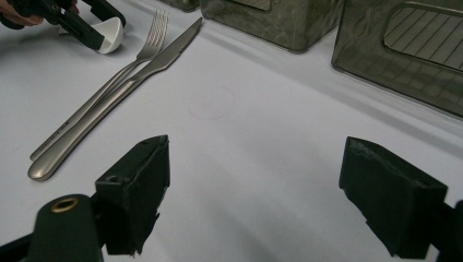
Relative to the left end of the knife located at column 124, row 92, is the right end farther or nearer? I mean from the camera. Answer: farther
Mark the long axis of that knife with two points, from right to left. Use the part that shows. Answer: column 205, row 23 and column 26, row 174
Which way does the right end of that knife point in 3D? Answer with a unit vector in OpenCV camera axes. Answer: (0.53, -0.70, 0.48)
